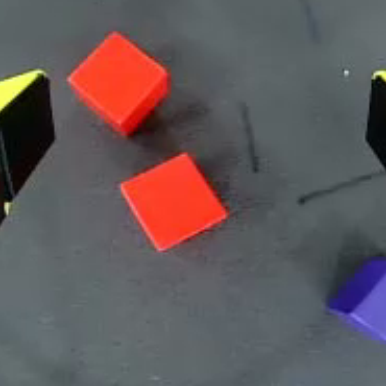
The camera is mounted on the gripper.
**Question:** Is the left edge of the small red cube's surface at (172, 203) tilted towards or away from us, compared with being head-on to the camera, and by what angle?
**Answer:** 0 degrees

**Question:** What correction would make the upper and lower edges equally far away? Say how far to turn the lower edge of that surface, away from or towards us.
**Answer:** turn it away from us by 3 degrees

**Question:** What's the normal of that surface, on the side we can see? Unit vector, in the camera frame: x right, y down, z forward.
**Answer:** x=0.04, y=-0.08, z=-1.00

